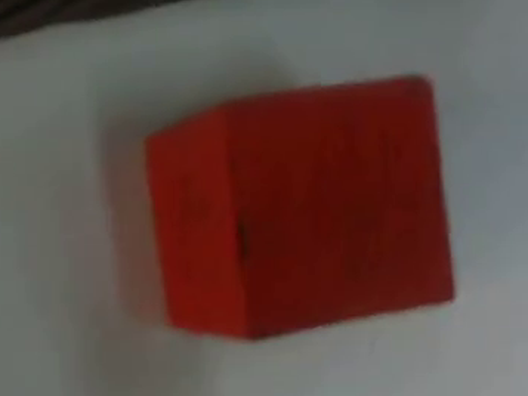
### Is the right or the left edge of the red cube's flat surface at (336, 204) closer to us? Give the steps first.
Normal (right, down, forward): (0.42, -0.11, -0.90)
Result: left

